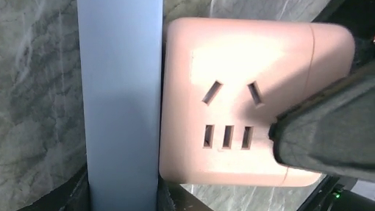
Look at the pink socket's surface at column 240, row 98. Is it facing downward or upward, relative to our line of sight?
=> Downward
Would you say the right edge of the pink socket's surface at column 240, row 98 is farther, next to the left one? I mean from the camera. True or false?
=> True
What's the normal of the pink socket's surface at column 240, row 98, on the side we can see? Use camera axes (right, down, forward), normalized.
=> x=0.11, y=0.22, z=-0.97
